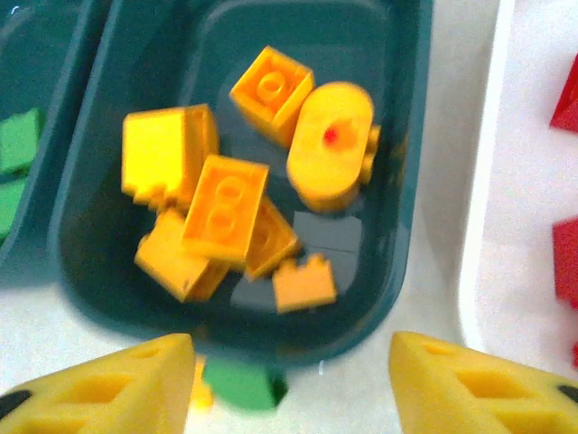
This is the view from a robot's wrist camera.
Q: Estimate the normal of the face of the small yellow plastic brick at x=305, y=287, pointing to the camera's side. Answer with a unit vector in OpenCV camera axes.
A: [-0.18, -0.25, -0.95]
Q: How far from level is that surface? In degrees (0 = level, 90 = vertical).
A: 3°.
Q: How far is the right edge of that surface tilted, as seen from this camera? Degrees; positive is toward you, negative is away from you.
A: 8
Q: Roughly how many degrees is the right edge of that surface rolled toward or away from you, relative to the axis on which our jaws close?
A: 10° toward me.
